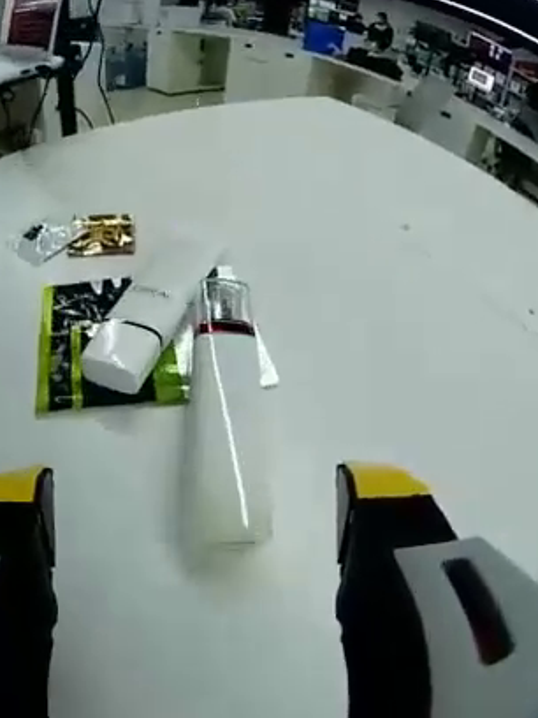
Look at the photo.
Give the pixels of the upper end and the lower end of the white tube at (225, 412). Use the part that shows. (216, 278) and (232, 544)
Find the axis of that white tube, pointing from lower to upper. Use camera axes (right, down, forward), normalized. [-0.14, -0.80, 0.59]
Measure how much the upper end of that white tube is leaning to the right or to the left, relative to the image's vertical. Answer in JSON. {"direction": "left", "degrees": 3}
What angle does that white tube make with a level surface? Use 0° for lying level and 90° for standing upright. 1°
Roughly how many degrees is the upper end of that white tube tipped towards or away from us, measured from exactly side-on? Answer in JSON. {"direction": "away", "degrees": 33}
